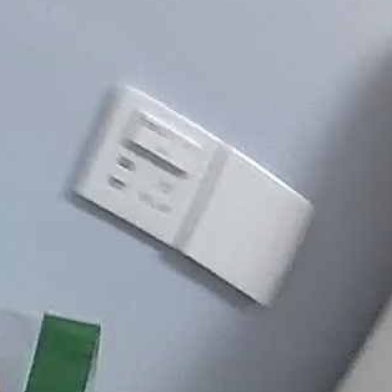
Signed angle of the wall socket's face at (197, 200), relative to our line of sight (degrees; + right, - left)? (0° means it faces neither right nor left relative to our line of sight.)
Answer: 15
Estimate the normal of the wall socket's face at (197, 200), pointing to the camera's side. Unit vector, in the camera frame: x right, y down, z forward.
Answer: [0.26, 0.16, -0.95]
